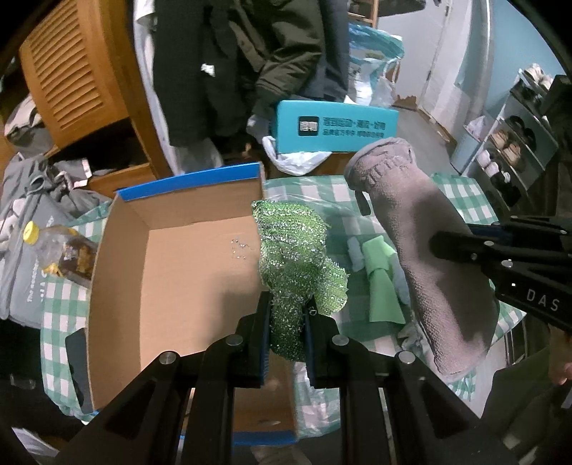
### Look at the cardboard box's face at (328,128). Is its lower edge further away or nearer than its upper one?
further away

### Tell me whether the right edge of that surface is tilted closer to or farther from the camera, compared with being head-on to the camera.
farther

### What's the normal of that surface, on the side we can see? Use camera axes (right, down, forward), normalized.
[0.19, 0.62, -0.76]

